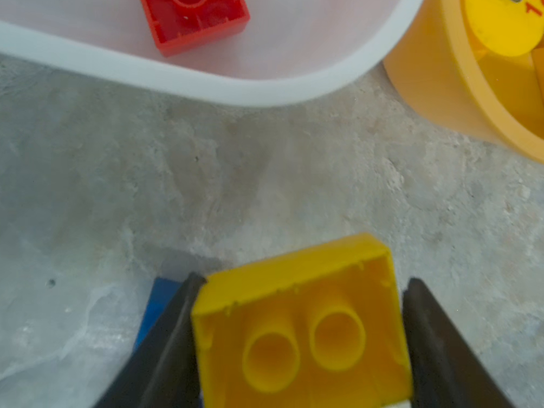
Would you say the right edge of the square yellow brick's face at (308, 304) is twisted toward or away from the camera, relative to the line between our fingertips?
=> Away
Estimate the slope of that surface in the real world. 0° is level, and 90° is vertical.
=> 9°
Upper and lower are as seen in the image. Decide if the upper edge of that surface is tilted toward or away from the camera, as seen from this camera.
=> Toward
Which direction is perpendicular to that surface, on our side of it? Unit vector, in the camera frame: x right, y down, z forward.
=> x=0.07, y=0.12, z=-0.99
